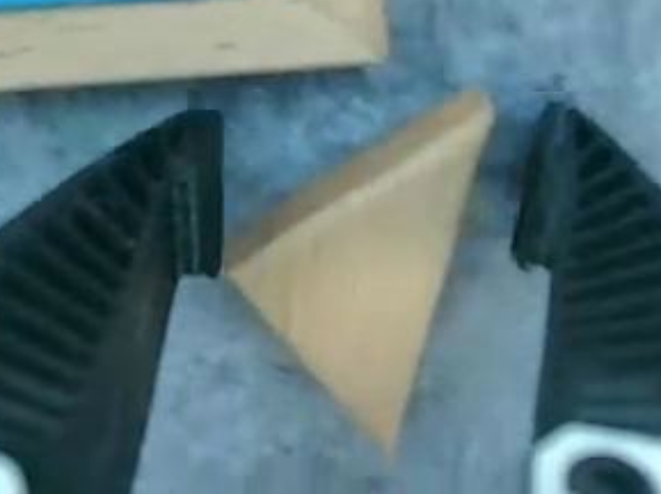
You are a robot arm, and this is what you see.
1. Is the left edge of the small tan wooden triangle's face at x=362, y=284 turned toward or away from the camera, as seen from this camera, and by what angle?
0°.
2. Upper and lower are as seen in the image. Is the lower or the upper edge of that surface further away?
The lower edge.
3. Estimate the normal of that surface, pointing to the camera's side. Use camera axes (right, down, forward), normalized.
(-0.02, 0.57, -0.82)
